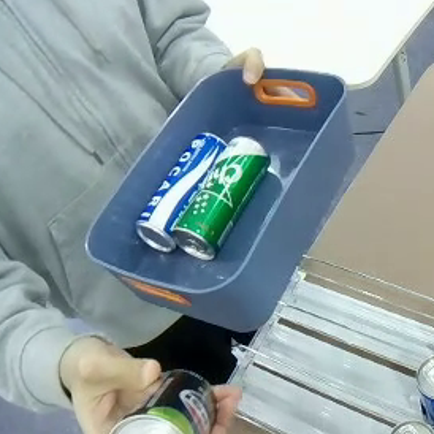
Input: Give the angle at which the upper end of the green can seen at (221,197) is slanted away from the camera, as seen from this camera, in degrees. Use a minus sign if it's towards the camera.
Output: 24
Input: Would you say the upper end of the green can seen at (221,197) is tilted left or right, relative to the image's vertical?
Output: right
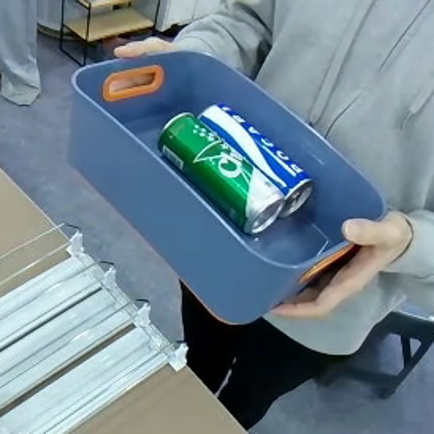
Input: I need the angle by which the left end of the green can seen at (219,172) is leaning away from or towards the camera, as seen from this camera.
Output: 23° away
